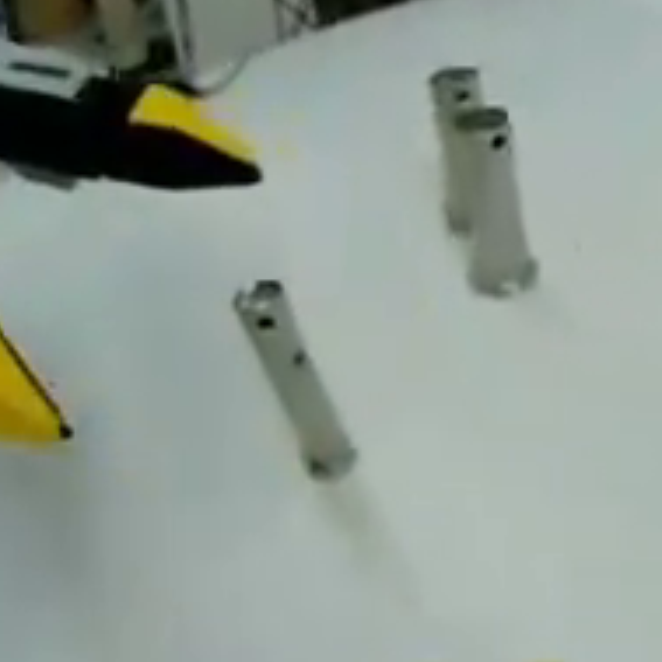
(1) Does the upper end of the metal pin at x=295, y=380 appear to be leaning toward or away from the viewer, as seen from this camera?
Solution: toward
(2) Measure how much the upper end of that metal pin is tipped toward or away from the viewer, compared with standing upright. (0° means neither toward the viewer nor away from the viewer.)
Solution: away by 1 degree
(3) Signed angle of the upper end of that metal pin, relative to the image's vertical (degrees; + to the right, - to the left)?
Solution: -25
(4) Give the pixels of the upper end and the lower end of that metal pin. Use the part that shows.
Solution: x=253, y=285 and x=341, y=474
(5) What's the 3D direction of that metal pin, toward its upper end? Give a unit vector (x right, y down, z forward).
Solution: [-0.30, -0.75, -0.58]
